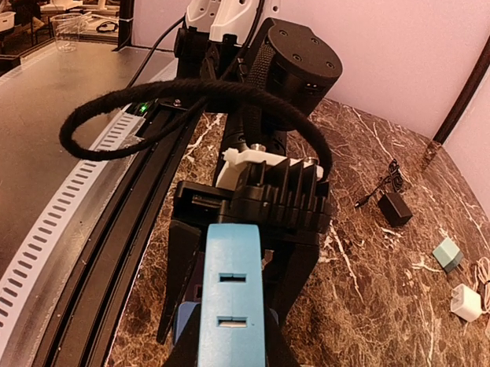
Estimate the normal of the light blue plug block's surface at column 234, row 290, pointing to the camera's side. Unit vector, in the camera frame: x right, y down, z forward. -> [0.05, -0.71, -0.70]
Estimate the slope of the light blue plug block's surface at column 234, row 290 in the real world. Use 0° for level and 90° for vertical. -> 11°
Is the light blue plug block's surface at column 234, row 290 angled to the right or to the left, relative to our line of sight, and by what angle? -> to the right by 1°
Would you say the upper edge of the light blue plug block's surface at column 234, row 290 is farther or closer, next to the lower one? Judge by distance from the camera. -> farther
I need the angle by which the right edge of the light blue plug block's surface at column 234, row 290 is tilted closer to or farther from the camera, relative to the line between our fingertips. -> farther from the camera by 1°
